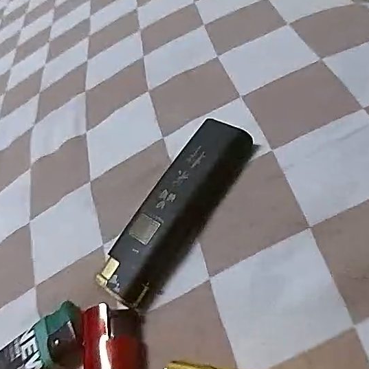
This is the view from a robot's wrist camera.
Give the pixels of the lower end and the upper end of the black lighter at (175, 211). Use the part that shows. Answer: (116, 301) and (238, 124)
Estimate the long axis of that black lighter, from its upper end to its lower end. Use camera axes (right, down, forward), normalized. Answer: (-0.56, 0.80, -0.21)
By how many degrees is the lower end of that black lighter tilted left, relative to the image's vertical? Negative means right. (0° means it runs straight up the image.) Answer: 35
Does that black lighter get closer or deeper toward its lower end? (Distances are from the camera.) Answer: closer
